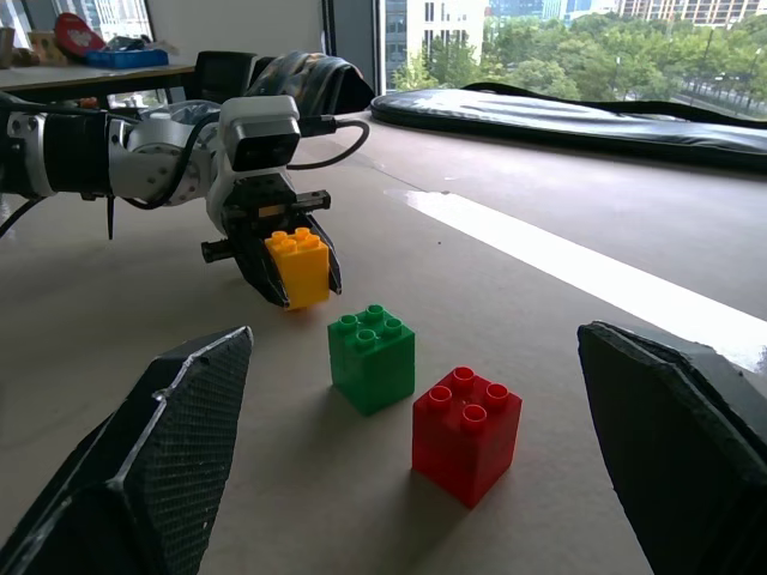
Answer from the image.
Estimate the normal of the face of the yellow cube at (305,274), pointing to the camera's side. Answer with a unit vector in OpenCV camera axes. (0.40, 0.53, -0.75)
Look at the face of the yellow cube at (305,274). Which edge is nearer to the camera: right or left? left
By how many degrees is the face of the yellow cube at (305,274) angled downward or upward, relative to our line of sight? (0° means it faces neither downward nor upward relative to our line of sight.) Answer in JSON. {"direction": "down", "degrees": 32}
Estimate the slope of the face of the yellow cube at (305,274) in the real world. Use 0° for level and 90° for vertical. 85 degrees
